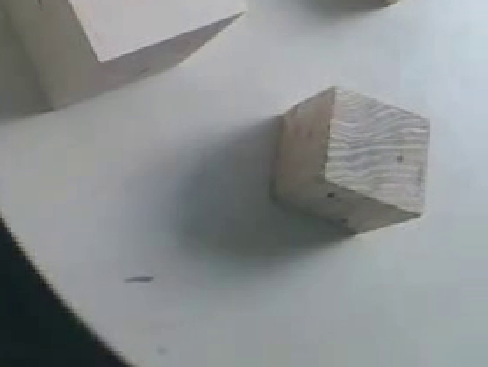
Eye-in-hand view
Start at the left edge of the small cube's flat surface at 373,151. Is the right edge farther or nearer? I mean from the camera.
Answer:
farther
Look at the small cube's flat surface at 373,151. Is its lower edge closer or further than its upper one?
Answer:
closer
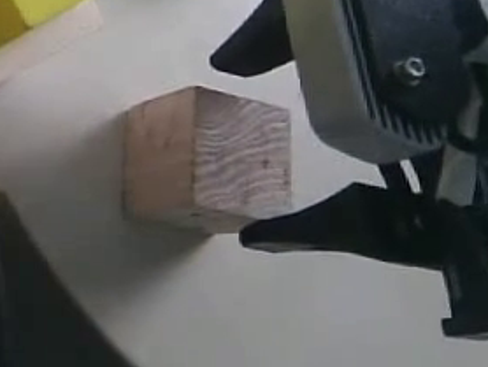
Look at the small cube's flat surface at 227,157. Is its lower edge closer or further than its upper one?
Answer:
closer
